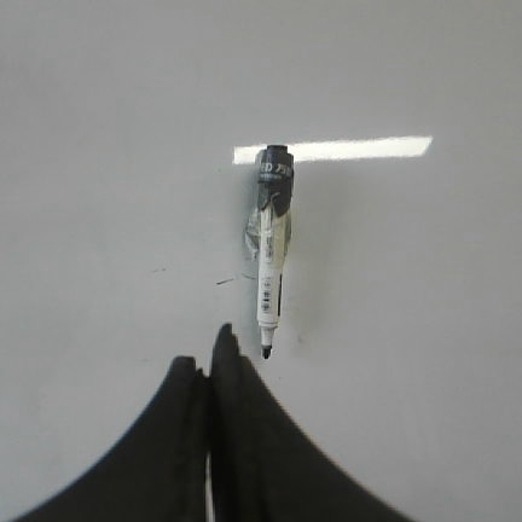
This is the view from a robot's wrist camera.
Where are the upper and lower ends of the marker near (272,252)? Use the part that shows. (278,145) and (266,358)
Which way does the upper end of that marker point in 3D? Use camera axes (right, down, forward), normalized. x=0.05, y=-0.97, z=-0.23
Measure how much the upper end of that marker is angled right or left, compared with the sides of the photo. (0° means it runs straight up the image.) 3° right
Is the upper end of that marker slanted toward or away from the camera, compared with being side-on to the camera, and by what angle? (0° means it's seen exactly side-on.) 13° toward
